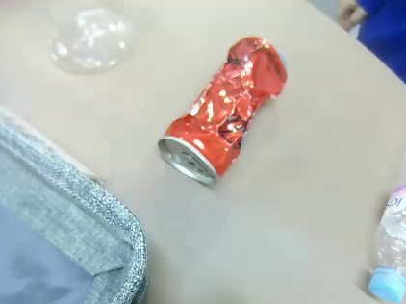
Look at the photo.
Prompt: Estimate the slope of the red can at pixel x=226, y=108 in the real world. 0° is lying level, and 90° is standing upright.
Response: 2 degrees

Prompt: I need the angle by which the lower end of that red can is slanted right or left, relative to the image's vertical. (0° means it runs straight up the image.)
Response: 35 degrees left

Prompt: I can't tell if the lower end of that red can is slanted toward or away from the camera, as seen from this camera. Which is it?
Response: toward

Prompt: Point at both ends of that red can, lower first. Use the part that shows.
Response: x=181, y=172 and x=272, y=44

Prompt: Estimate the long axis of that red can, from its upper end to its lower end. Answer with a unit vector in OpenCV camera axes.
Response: [-0.50, 0.75, -0.44]

